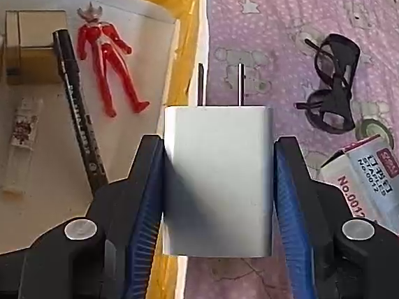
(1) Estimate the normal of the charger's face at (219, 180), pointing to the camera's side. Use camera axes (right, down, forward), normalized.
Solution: x=-0.12, y=0.02, z=-0.99
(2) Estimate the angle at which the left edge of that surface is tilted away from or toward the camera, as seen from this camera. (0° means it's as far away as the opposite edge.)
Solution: away from the camera by 4 deg
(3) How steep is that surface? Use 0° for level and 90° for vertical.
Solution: 39 deg
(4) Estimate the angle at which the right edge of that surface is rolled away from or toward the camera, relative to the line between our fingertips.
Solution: toward the camera by 5 deg
